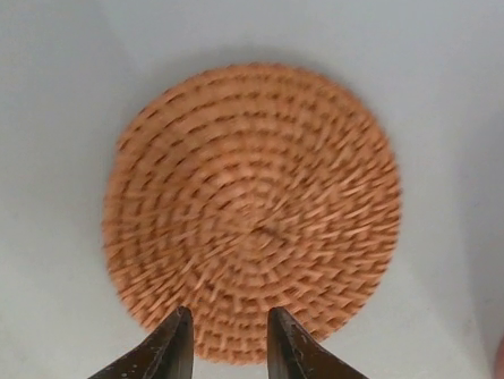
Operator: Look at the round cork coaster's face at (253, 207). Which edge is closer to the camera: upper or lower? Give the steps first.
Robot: Normal (right, down, forward): x=0.22, y=0.24, z=-0.95
Result: upper
